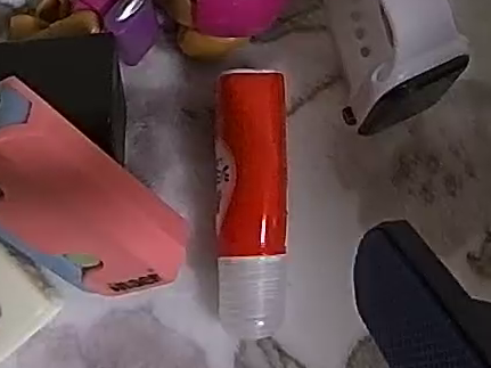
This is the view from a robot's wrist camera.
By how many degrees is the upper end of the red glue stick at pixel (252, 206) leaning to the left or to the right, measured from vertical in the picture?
2° right
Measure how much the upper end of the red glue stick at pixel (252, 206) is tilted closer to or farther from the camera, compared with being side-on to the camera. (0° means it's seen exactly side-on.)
4° closer
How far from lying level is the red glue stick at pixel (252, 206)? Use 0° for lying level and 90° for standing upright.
12°
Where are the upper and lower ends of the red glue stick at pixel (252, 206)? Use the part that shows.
(254, 69) and (246, 342)
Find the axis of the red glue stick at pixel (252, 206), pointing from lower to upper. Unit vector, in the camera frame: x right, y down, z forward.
[0.01, -1.00, -0.03]
